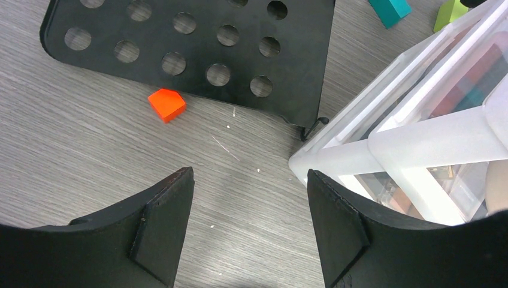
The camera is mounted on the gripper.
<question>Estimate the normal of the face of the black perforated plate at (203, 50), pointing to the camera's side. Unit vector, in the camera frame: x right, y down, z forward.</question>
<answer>(0.15, -0.16, -0.98)</answer>
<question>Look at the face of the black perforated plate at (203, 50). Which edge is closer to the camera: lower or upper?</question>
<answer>The lower edge.</answer>
